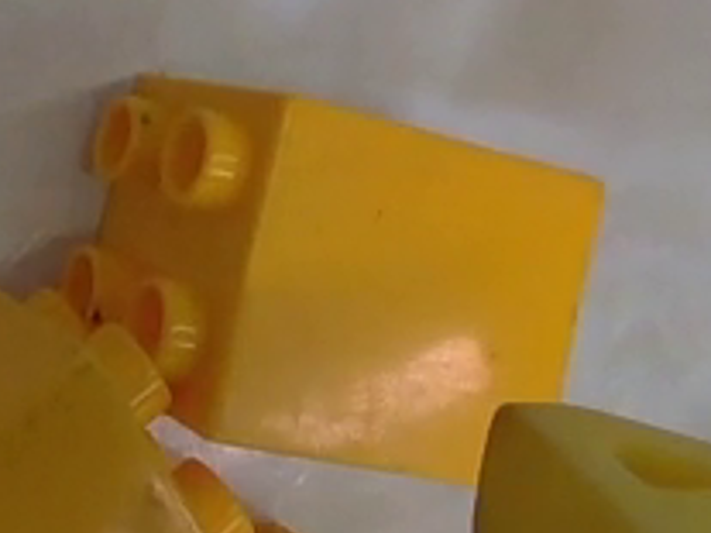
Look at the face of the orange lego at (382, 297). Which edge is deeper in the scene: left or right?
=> Right.
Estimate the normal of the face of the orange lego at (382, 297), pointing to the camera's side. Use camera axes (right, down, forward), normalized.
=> x=0.56, y=0.15, z=-0.82
